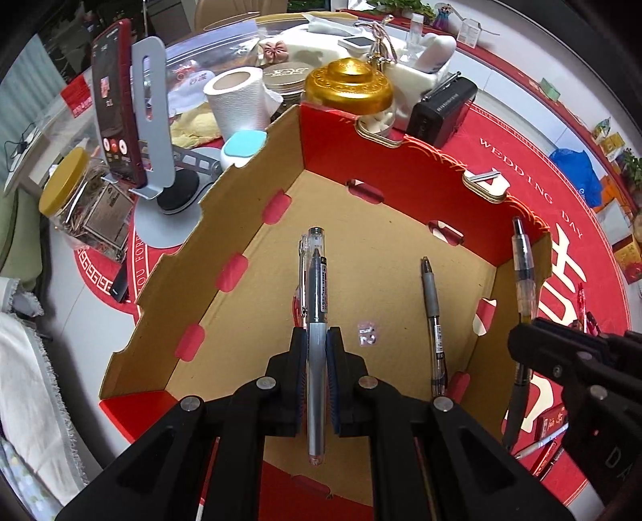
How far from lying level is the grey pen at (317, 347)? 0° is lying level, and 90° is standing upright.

1°.

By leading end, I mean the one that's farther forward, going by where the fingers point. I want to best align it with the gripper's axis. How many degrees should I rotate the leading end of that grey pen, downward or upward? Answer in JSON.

{"turn": "down", "degrees": 56}

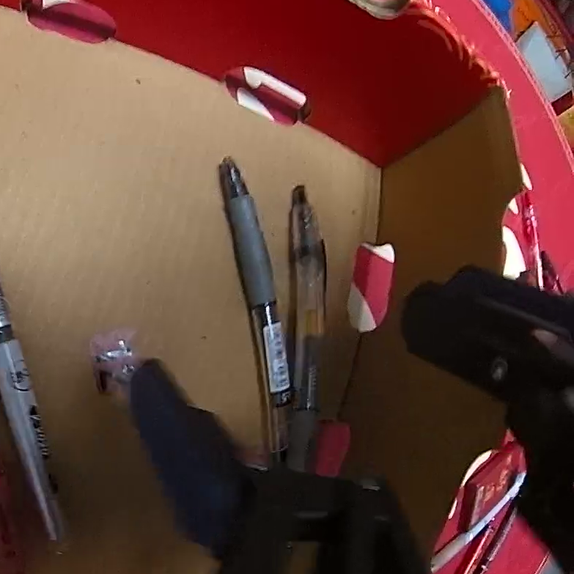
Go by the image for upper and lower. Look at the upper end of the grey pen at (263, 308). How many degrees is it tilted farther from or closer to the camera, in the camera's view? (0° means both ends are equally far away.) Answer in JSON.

{"direction": "closer", "degrees": 5}

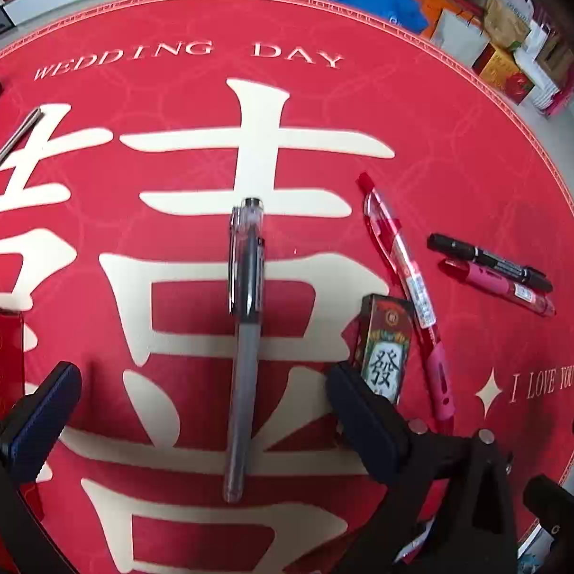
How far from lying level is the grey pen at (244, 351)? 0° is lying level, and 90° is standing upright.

2°.

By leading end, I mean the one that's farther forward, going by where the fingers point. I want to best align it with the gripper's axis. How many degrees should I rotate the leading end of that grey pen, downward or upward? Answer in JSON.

{"turn": "down", "degrees": 65}

